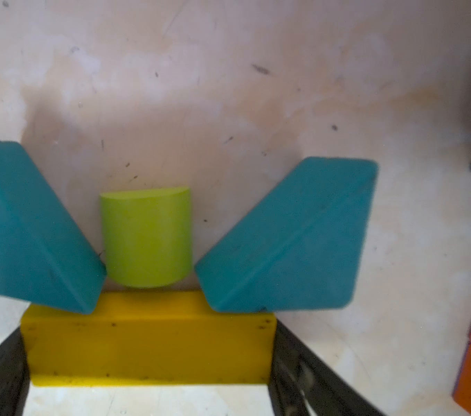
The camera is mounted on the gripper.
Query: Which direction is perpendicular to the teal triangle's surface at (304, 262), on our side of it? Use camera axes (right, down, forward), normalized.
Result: (0.35, 0.19, -0.92)
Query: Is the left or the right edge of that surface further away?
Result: the right edge
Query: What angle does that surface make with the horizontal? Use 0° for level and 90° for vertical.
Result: 1 deg
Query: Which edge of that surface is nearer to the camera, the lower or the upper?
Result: the upper edge
